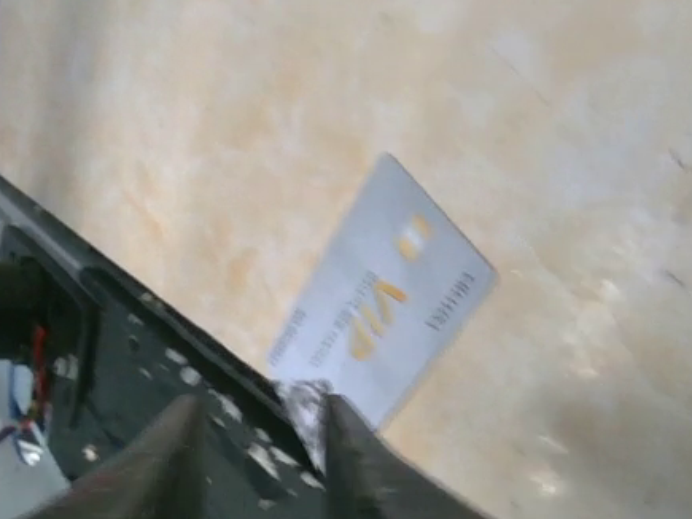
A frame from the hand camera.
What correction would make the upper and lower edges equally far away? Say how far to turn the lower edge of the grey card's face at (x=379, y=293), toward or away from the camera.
turn it 4 degrees away from the camera
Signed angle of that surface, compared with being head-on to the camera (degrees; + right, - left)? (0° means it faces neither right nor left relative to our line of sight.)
-47
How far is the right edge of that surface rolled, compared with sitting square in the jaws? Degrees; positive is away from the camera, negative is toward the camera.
-55
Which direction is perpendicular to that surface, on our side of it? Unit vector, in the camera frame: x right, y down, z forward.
[-0.76, -0.08, -0.64]
